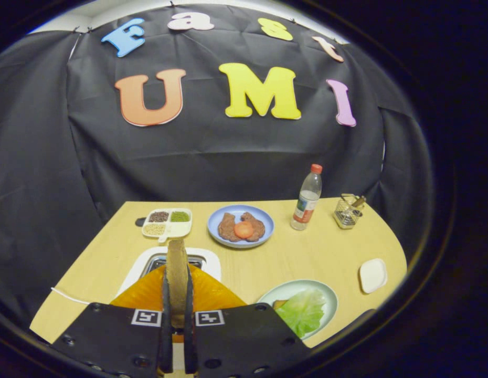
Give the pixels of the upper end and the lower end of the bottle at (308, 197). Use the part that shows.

(317, 164) and (295, 229)

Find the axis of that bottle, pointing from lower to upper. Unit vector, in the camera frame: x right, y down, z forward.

(0.15, -0.93, -0.34)

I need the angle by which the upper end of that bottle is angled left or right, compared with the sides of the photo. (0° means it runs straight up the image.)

18° right

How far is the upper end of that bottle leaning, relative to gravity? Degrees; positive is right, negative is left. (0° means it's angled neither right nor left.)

3

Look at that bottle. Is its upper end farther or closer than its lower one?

closer

